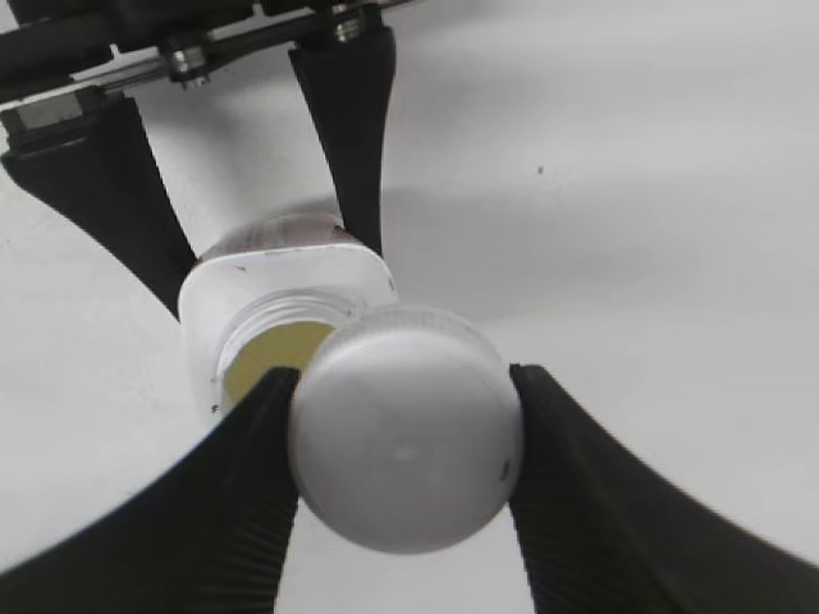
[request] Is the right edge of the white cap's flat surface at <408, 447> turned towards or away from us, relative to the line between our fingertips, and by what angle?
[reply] 0 degrees
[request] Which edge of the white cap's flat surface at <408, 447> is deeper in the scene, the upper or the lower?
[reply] lower
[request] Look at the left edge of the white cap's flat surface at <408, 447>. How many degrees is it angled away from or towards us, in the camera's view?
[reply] 2 degrees towards
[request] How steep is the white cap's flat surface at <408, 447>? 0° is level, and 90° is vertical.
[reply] 9 degrees
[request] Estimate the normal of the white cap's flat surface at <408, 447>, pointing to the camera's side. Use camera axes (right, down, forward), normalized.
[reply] [0.03, 0.22, -0.97]
